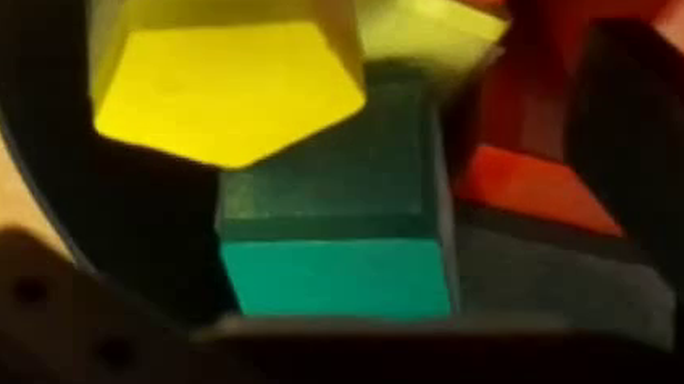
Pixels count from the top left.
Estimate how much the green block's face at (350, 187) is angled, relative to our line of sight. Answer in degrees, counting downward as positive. -35
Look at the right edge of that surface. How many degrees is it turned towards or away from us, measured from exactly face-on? 8 degrees towards us
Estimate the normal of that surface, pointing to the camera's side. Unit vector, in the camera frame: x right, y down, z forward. (-0.12, -0.57, -0.82)
